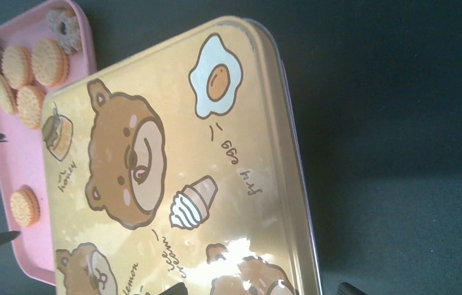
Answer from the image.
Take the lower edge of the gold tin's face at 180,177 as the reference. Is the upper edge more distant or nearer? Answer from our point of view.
nearer
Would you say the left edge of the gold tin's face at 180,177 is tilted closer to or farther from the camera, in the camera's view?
farther from the camera
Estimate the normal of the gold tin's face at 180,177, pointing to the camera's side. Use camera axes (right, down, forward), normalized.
x=-0.53, y=0.08, z=-0.84
